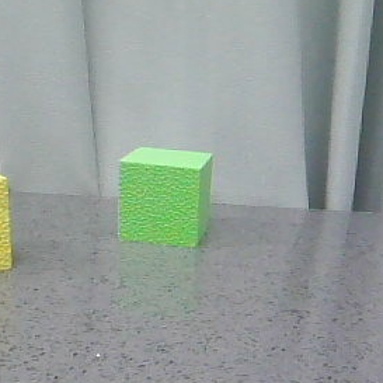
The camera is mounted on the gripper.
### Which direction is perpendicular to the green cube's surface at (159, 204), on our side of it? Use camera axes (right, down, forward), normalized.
[-0.17, 0.24, -0.96]

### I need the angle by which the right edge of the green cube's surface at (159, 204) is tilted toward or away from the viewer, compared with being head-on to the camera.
Toward by 13°

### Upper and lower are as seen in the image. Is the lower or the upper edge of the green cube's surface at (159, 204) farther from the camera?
Lower

